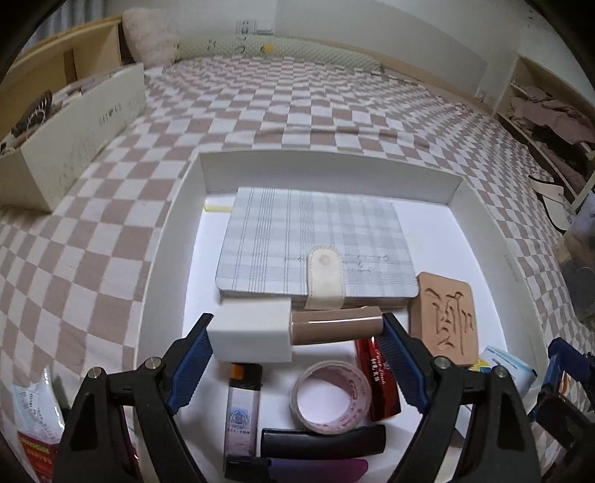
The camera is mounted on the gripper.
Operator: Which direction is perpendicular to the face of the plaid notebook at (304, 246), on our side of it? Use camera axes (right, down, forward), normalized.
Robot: (0.09, -0.60, -0.80)
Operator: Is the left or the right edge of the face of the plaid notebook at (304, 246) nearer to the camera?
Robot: left
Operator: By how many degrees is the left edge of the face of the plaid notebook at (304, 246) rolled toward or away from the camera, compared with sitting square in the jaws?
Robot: toward by 4 degrees
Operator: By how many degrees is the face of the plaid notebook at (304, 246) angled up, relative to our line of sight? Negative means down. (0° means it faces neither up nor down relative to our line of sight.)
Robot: 36
